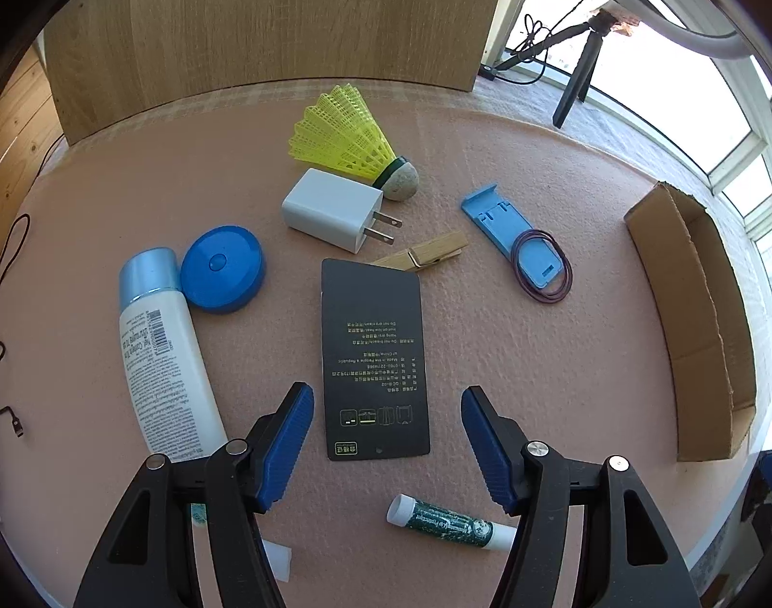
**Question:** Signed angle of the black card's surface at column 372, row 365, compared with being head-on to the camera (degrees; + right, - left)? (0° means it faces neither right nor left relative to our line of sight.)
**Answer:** 7

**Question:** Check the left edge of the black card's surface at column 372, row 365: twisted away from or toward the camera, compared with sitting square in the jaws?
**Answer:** toward

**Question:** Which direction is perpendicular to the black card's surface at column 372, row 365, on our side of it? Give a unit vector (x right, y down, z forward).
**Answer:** (0.17, -0.22, -0.96)

